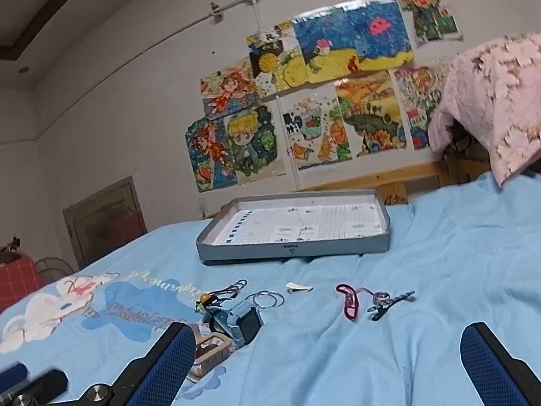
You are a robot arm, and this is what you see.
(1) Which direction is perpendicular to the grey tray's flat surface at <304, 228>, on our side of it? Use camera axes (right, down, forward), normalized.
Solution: x=-0.16, y=-0.92, z=-0.36
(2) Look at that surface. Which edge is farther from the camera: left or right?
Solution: left
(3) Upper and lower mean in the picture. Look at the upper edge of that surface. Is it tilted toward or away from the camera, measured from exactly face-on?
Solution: away
